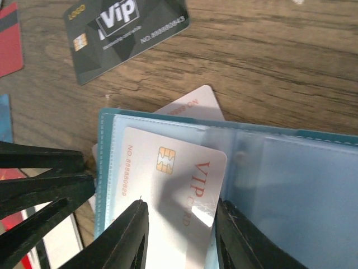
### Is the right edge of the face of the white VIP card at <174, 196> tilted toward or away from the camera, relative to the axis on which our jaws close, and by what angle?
28° toward the camera

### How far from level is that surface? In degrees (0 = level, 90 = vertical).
3°

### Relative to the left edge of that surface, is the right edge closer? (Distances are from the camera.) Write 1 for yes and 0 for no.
1

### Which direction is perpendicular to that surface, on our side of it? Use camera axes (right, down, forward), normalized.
[-0.48, 0.03, -0.88]

